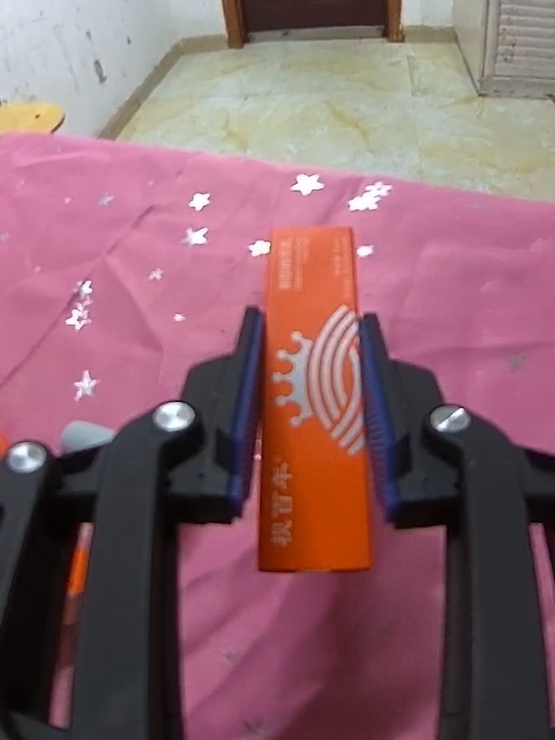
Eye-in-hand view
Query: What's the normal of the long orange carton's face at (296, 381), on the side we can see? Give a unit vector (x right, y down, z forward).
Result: x=-0.10, y=-0.42, z=-0.90
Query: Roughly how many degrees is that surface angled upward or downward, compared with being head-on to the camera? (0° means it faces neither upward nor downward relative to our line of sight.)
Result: 24 degrees upward.
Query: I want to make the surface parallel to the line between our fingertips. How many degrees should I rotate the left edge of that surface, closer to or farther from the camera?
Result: Turn it 3 degrees closer to the camera.
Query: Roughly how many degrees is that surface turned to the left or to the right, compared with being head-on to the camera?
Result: 4 degrees to the left.
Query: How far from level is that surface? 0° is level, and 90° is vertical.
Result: 5 degrees.
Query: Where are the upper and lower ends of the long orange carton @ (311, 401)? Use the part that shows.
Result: (309, 226) and (313, 573)
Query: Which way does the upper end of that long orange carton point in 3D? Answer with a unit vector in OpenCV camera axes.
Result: x=0.03, y=-0.91, z=0.42
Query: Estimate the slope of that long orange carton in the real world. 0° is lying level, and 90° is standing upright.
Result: 5 degrees.
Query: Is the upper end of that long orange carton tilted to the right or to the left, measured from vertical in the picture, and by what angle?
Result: 1 degree to the left.
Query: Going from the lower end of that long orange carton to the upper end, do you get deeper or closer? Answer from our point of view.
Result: Deeper.
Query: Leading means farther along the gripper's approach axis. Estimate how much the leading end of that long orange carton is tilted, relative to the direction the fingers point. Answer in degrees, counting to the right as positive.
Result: 0
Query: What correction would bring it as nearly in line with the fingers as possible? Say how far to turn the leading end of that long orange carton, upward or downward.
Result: Turn it 32 degrees downward.
